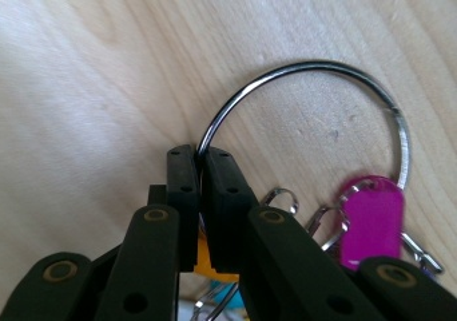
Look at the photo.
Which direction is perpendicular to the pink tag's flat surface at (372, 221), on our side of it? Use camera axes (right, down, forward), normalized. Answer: x=0.11, y=0.26, z=-0.96
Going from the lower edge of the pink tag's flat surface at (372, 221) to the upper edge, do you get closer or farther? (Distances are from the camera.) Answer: Closer
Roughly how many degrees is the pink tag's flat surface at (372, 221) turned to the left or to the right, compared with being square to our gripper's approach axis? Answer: 5 degrees to the left
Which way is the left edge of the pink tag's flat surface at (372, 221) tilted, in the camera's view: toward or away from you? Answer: Toward me
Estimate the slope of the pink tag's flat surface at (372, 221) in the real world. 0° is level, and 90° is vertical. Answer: 9 degrees
